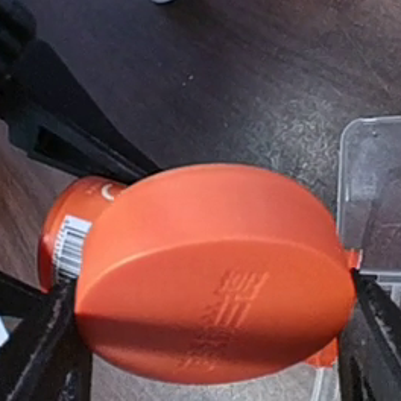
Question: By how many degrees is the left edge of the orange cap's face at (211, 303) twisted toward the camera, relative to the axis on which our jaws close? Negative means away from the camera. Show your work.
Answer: Normal (right, down, forward): x=0.08, y=0.64, z=-0.77
Line between the fingertips: x=1.00, y=-0.01, z=-0.03
Result: 5

